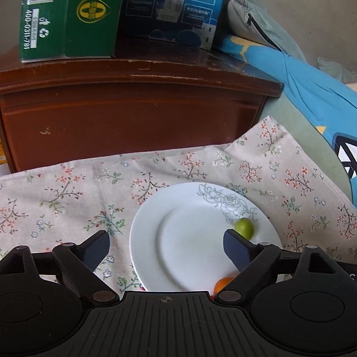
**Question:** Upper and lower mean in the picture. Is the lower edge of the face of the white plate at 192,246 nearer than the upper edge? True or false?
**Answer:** True

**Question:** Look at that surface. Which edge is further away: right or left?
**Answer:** Right

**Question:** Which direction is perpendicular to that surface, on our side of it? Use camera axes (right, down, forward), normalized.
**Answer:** (0.25, -0.71, -0.66)

